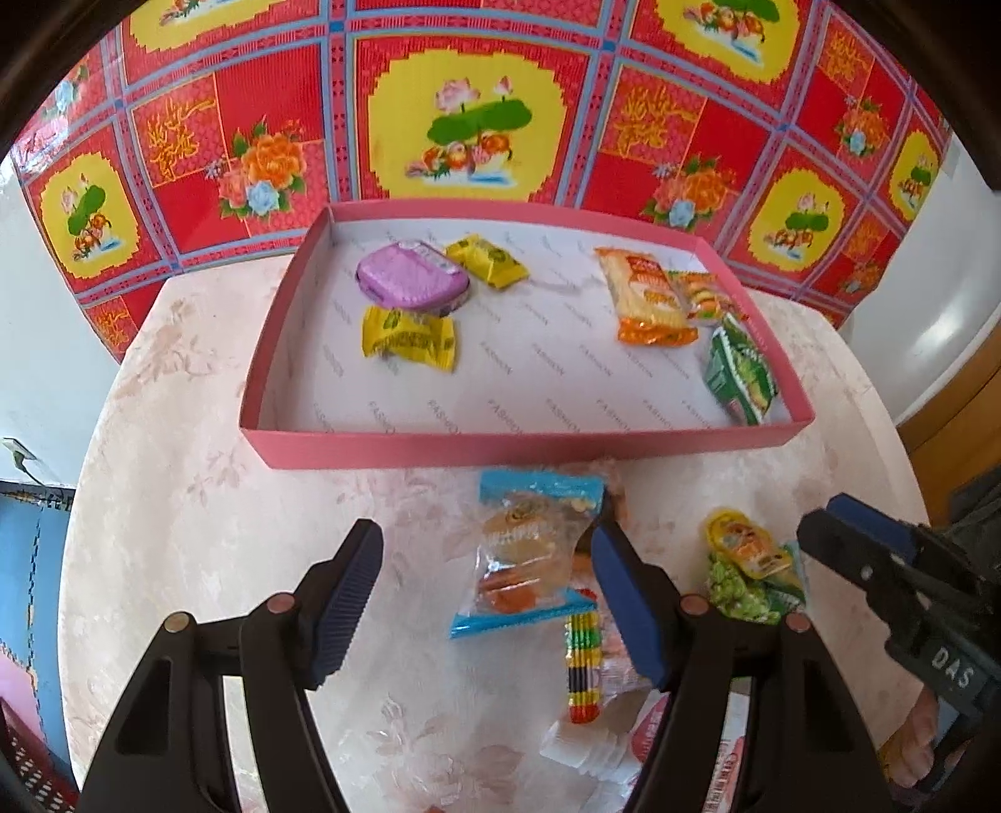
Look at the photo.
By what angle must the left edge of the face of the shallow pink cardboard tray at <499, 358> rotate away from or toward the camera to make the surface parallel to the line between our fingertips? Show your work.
Normal (right, down, forward): x=0.15, y=-0.54, z=-0.83
Line between the fingertips: x=1.00, y=0.01, z=0.05
Result: Turn it 6° away from the camera.
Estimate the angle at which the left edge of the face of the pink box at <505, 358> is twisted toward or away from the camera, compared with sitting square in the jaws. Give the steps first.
Normal (right, down, forward): x=0.15, y=-0.54, z=-0.83
Line between the fingertips: x=1.00, y=0.01, z=0.05
Result: 6° toward.
